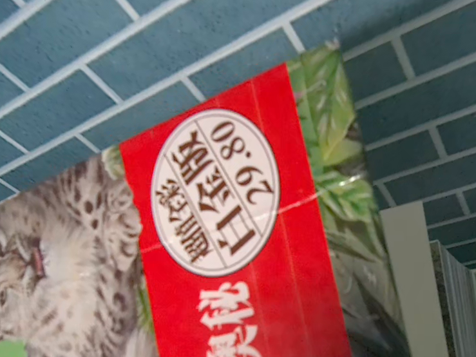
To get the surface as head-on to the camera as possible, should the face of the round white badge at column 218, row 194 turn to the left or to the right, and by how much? turn it 37 degrees right
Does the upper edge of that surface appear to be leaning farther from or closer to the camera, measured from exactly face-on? farther
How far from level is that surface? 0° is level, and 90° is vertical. 27 degrees
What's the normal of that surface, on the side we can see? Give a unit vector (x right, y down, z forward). x=-0.55, y=-0.21, z=-0.81
